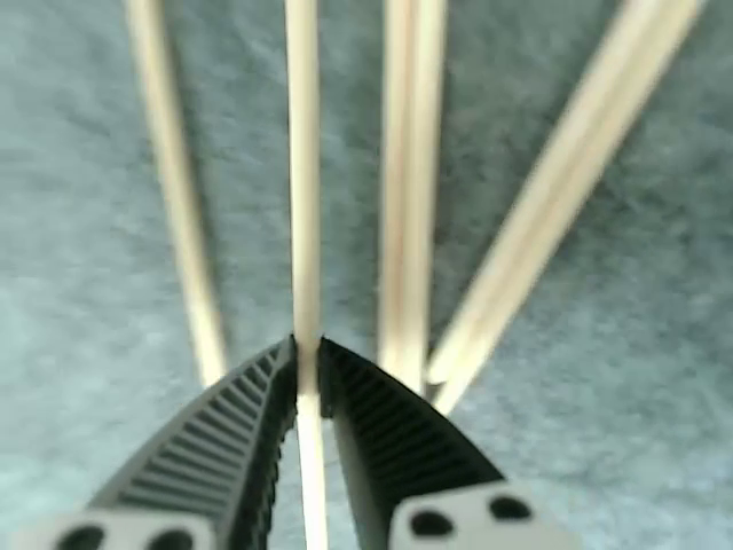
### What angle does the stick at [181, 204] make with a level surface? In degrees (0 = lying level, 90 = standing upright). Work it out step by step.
Ends: lower [214, 383]; upper [142, 0]
Axis, upper to lower (right, down, forward): x=0.06, y=0.94, z=0.34
Up: x=-0.23, y=0.34, z=-0.91
Result: 0 degrees

